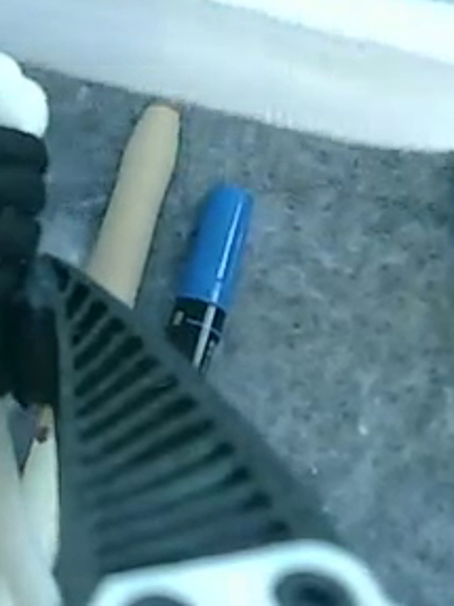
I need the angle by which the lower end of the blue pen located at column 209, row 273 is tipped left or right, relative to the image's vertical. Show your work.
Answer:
Ends: lower column 184, row 364; upper column 234, row 185
Result: 16° left
